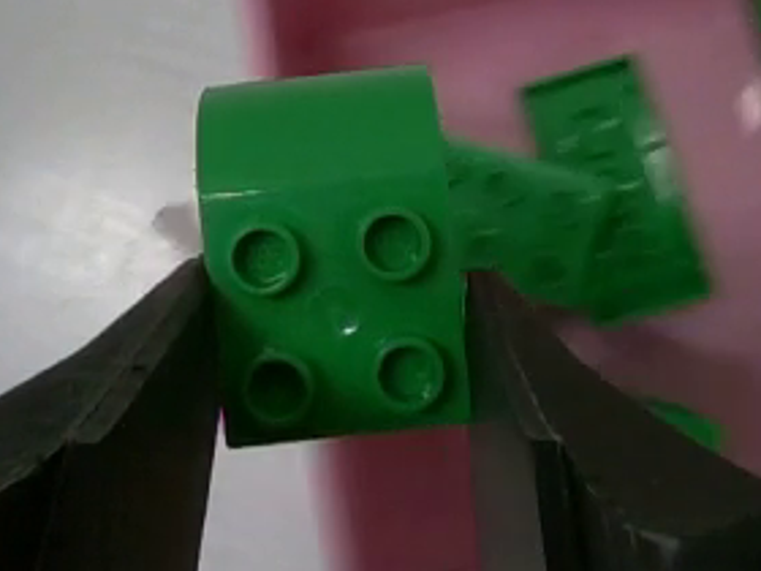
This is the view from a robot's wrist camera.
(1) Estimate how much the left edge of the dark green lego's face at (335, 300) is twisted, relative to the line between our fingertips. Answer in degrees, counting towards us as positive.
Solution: 2
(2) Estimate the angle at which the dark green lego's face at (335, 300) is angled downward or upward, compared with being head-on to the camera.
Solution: 6 degrees down
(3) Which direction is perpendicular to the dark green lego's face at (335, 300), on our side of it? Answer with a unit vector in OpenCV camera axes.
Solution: x=0.02, y=0.10, z=-1.00
